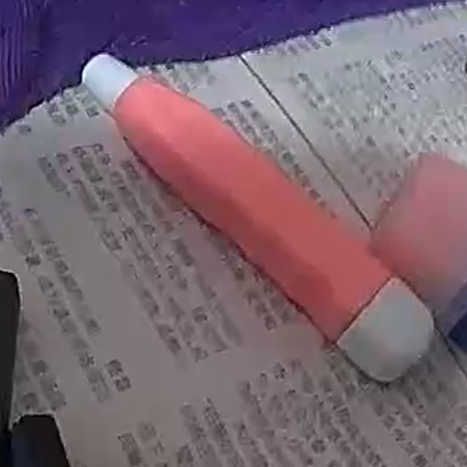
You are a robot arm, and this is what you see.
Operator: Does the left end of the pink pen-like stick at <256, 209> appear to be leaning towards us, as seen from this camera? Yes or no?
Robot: No
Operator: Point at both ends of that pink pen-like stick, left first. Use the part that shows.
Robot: <87, 64> and <416, 363>
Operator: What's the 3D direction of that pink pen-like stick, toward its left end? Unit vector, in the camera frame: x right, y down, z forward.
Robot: [-0.73, -0.66, 0.19]
